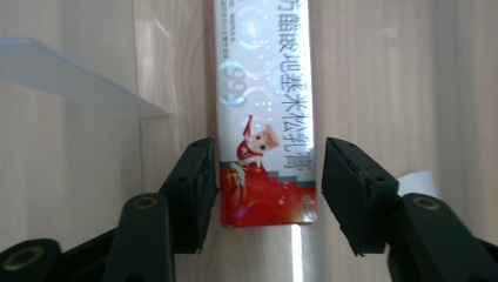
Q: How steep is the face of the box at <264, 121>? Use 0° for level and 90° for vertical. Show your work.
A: Normal (right, down, forward): x=0.02, y=0.03, z=-1.00
Up: x=0.08, y=0.00, z=-1.00
Result: 4 degrees
